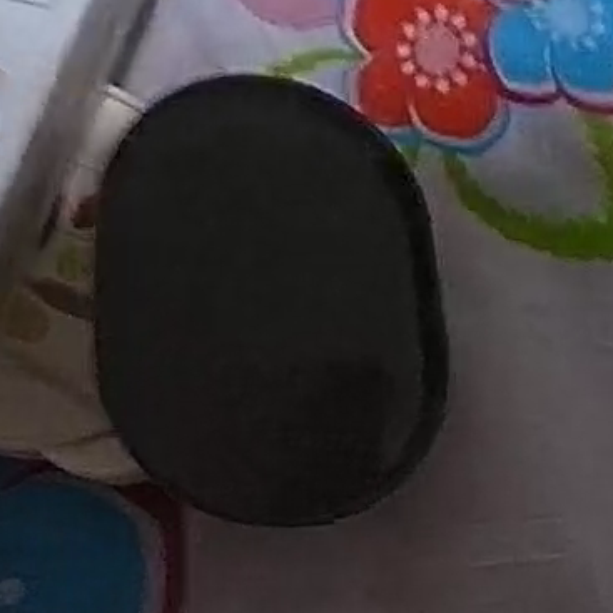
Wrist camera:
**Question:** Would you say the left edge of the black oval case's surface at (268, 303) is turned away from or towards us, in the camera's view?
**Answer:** Towards

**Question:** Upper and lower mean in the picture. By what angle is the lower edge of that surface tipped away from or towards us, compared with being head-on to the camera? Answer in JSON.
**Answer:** {"direction": "towards", "degrees": 17}

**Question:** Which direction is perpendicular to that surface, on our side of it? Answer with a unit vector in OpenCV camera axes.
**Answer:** [0.26, -0.28, -0.92]

